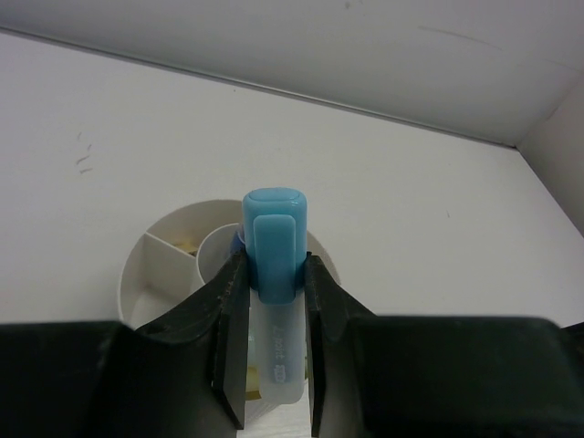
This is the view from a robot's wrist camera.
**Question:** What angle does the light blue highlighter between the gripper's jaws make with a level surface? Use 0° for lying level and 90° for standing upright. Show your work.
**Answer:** Ends: upper (271, 188); lower (282, 404)
Axis, lower to upper (right, down, forward): (-0.02, -0.87, -0.50)
Up: (0.30, -0.63, -0.71)
Result: 64 degrees

